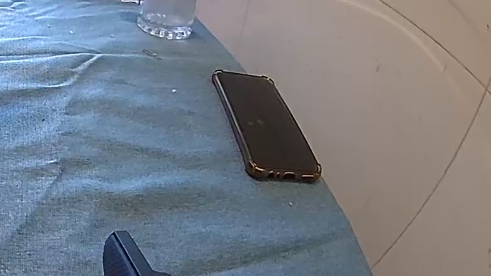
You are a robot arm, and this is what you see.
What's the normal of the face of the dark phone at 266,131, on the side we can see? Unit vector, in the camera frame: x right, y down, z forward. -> (0.32, -0.76, -0.56)
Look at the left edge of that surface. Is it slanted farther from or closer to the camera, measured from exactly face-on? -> closer
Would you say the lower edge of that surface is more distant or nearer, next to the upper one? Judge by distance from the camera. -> nearer
